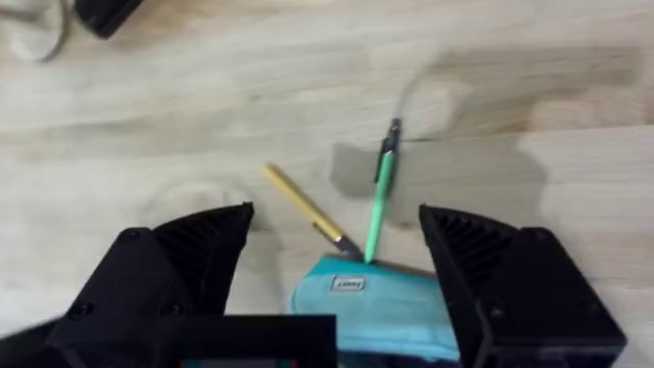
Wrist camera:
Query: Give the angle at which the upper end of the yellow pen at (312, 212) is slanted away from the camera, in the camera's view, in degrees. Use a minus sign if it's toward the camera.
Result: 7
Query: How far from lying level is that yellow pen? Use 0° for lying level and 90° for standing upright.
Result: 1°
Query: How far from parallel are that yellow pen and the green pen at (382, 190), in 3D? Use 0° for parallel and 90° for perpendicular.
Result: 57°
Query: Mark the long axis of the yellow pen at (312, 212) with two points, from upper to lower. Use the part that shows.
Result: (265, 164) and (360, 260)
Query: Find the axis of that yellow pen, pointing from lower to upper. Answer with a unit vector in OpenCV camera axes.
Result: [-0.70, -0.70, 0.14]
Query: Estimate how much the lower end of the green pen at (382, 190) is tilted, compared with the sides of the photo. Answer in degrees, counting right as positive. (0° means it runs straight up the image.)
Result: -10
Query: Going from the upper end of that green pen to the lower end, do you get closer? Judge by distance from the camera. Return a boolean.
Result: false
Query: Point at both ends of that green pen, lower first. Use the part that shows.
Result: (368, 262) and (395, 118)
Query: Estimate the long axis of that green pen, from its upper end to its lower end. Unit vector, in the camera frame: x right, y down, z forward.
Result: [-0.15, 0.97, 0.19]
